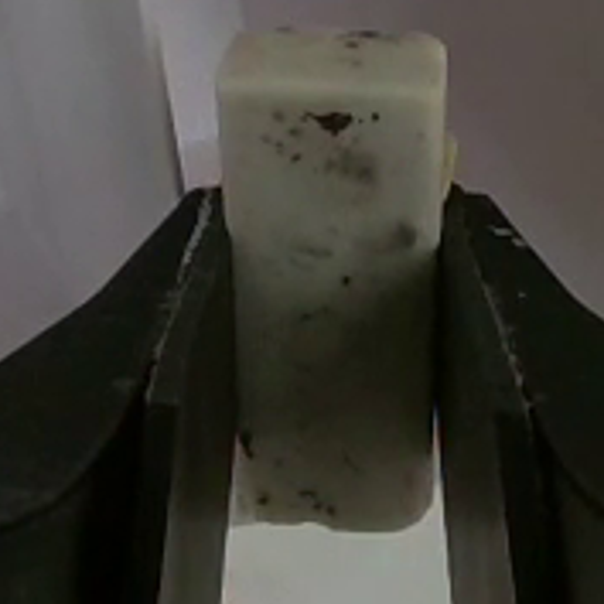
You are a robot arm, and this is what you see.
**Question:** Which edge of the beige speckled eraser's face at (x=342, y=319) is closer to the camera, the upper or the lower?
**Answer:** upper

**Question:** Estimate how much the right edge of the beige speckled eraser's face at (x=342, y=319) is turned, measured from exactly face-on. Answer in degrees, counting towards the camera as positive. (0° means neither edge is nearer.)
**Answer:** 6

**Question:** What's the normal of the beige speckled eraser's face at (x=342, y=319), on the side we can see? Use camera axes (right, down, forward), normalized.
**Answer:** x=-0.12, y=0.55, z=-0.83

